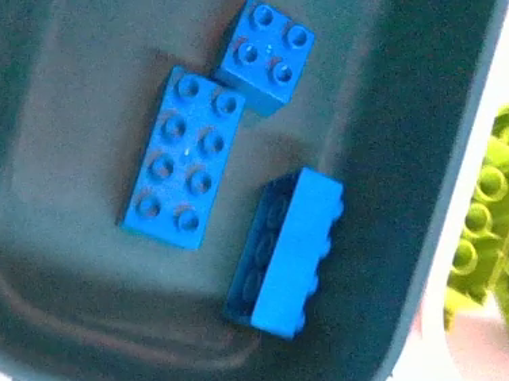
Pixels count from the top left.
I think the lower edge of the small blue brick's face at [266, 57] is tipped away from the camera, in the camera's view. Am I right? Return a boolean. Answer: false
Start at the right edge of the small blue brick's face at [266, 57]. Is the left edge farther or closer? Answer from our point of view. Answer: closer
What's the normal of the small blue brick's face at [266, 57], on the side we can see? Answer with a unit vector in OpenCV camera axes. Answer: x=0.46, y=-0.18, z=-0.87
